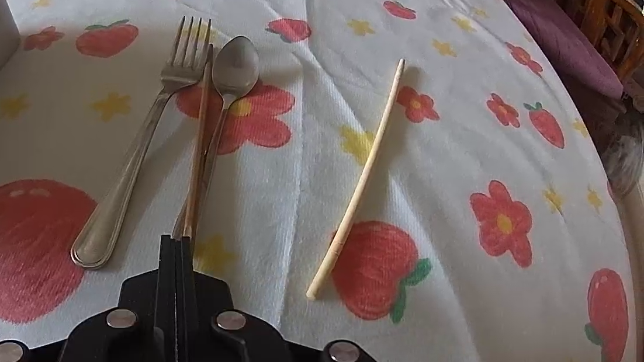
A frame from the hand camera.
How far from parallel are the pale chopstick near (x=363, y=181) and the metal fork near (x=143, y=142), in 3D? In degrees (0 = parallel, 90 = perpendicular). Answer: 17°
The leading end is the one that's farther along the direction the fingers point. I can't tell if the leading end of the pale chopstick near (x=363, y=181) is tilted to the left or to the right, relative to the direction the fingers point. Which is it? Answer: right
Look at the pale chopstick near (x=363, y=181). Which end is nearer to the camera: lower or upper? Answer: lower
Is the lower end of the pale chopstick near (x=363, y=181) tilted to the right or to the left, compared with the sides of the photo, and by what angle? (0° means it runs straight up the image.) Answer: 21° left
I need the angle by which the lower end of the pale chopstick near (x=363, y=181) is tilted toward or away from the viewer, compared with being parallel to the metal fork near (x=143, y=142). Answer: 4° toward
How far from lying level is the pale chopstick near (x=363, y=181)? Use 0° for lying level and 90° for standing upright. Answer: 0°
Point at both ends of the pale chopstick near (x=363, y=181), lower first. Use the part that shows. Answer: (x=309, y=299) and (x=401, y=58)
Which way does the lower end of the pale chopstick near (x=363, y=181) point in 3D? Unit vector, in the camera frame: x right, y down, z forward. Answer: (-0.36, 0.71, -0.61)
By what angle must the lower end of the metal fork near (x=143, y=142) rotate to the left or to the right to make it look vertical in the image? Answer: turn it 26° right
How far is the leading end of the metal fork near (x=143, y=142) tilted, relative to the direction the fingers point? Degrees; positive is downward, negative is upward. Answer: -39
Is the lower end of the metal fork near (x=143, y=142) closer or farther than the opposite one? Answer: closer
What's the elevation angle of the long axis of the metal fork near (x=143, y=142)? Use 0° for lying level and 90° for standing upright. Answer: 0°
